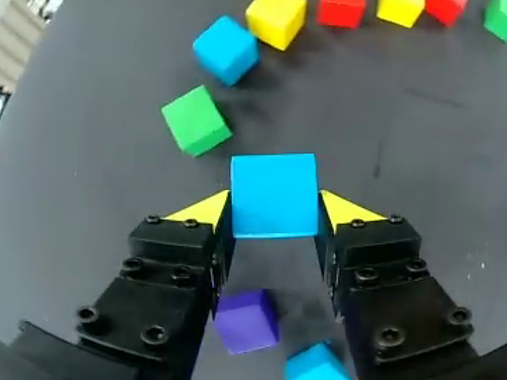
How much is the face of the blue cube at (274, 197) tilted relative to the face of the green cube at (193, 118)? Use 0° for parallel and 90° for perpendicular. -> 5°.
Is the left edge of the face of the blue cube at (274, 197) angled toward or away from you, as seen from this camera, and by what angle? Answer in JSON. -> {"direction": "away", "degrees": 2}
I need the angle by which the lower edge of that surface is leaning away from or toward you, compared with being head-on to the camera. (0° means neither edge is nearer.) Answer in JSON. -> {"direction": "toward", "degrees": 5}
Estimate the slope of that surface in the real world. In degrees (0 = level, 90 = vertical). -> 5°.
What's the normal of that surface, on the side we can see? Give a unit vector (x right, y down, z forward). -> [-0.10, -0.12, -0.99]
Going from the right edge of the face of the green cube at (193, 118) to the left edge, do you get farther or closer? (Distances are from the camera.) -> Farther.
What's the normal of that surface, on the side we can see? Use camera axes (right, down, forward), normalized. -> [-0.09, -0.03, -1.00]
